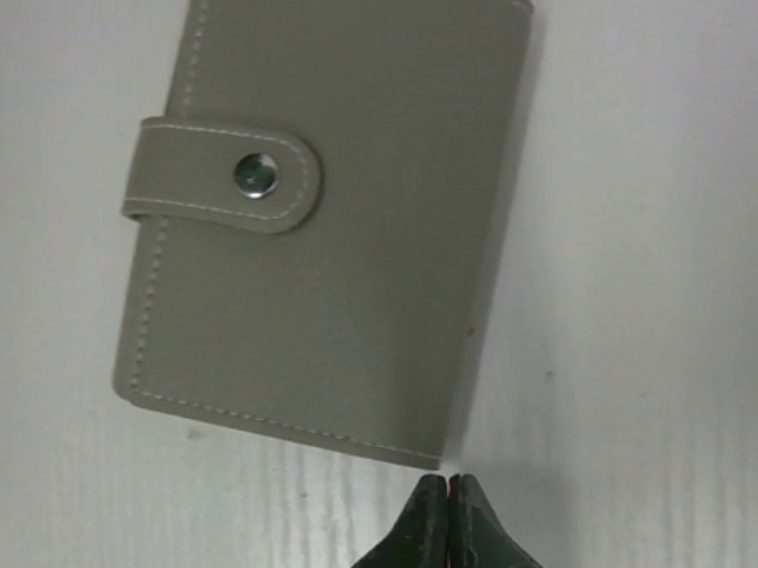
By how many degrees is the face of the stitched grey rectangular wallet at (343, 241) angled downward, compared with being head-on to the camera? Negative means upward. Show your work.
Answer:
Normal (right, down, forward): x=-0.12, y=-0.12, z=-0.99
Result: -10
